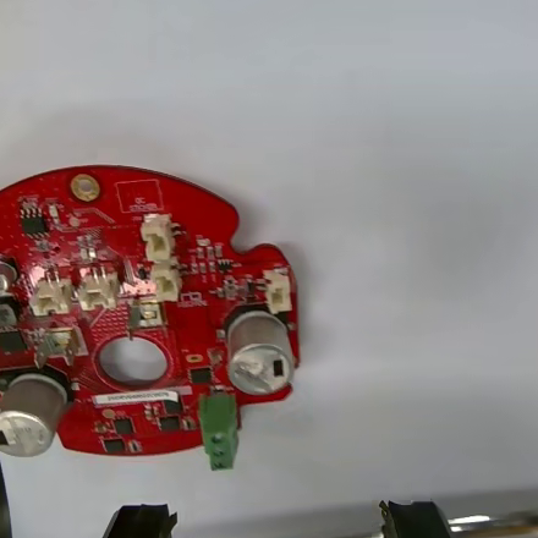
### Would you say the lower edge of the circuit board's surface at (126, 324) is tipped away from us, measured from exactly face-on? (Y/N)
Y

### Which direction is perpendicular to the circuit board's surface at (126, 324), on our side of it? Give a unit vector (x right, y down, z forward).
x=0.11, y=0.47, z=-0.87

